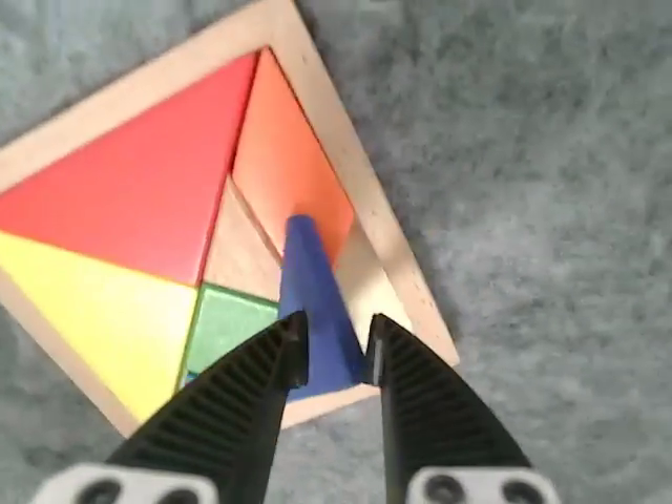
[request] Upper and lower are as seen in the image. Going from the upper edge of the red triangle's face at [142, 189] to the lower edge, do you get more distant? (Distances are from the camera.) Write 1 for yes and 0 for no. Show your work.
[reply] Normal (right, down, forward): [-0.03, 0.46, -0.89]
Result: 1
